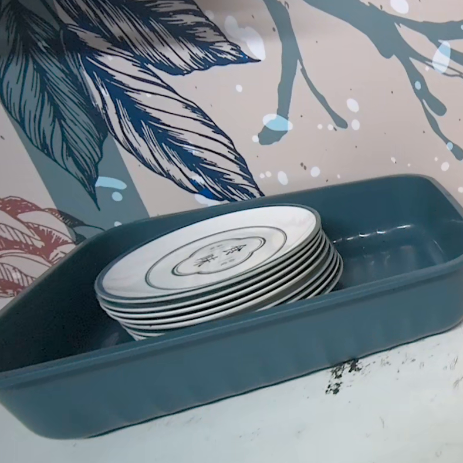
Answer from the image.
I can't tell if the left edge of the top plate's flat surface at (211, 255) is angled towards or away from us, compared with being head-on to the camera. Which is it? away
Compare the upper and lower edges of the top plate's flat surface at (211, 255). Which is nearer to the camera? lower
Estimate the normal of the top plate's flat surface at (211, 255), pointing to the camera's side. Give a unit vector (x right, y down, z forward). [-0.32, -0.90, -0.31]
